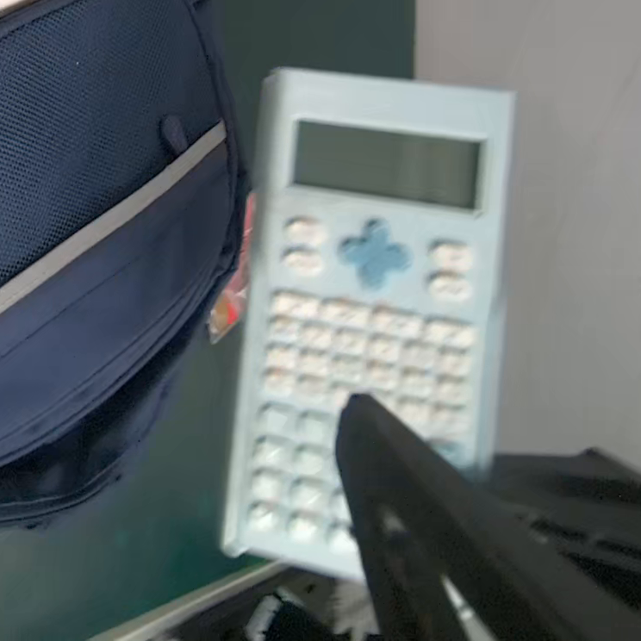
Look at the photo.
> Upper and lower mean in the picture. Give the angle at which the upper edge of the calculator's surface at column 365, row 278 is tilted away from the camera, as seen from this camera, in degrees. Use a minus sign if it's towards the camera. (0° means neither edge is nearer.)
-5
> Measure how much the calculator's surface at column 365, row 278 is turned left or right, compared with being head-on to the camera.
18 degrees right
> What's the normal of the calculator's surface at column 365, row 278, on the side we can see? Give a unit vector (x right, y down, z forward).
(0.25, 0.15, -0.96)
